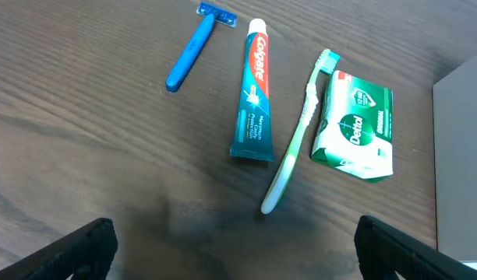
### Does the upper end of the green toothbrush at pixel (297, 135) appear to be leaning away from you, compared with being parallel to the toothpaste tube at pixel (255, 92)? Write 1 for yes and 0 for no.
1

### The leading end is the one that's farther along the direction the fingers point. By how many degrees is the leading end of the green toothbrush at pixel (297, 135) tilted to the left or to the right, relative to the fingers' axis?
26° to the right

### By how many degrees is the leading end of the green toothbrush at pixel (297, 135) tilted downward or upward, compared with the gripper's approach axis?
32° upward

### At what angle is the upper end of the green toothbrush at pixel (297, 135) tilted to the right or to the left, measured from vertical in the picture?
19° to the right

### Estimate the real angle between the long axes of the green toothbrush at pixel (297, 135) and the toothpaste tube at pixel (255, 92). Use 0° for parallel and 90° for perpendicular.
22°

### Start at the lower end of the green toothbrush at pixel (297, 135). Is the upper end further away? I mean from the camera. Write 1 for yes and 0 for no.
1

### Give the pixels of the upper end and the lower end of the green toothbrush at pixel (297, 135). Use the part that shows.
(326, 48) and (269, 216)

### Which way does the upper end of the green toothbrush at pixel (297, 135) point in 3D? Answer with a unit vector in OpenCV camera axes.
x=0.38, y=-0.78, z=0.51

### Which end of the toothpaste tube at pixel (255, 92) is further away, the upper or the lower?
the upper end

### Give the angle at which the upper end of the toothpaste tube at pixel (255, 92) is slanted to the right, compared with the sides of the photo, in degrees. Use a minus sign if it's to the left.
2

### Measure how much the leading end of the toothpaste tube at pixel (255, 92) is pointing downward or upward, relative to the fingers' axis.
42° upward

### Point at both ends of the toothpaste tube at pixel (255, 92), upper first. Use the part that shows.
(257, 19) and (253, 160)

